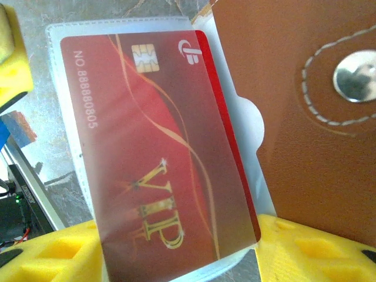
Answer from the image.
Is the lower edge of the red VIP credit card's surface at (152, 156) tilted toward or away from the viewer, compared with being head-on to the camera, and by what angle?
6 degrees toward the viewer.
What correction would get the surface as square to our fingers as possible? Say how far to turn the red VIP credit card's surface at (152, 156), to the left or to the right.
Turn it 18 degrees to the left.
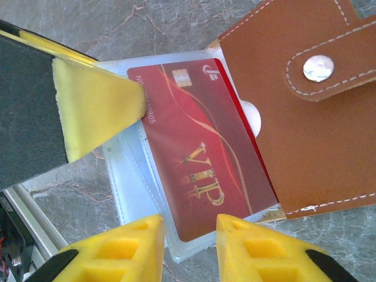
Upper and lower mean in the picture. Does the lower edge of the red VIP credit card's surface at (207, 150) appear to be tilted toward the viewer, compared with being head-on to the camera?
Yep.
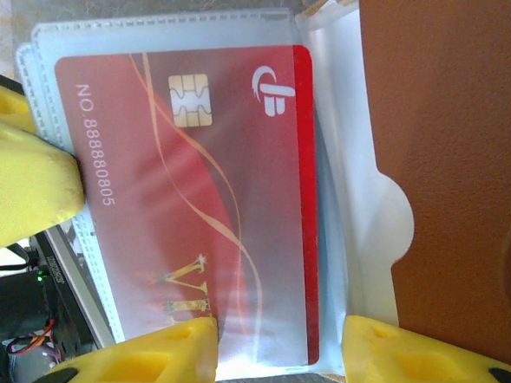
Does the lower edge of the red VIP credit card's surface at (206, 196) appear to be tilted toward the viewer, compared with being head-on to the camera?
Nope.
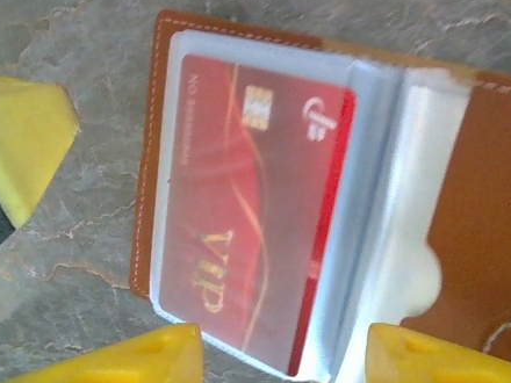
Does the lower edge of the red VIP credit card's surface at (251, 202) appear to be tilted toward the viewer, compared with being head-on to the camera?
Nope.
